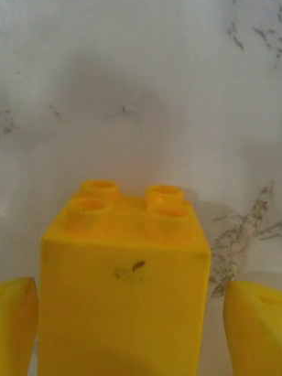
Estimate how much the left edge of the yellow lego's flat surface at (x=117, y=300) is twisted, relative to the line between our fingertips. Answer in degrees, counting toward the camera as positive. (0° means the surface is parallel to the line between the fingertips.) -3
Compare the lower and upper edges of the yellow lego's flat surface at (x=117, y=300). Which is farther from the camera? the lower edge
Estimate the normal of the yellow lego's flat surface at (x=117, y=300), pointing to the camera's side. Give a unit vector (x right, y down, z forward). [-0.04, 0.26, -0.96]
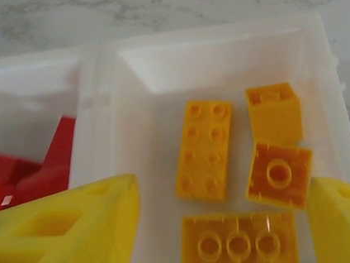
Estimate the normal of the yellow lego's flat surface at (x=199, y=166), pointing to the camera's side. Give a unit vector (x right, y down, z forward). [-0.22, -0.33, -0.92]
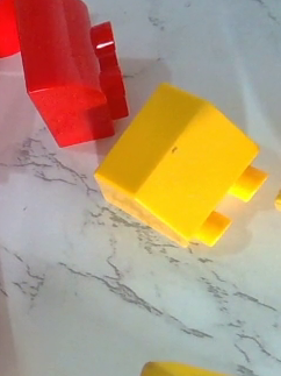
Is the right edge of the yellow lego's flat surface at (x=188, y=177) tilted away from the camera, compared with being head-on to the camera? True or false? true
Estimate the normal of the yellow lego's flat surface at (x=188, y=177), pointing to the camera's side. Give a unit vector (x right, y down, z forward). [0.57, 0.22, -0.79]
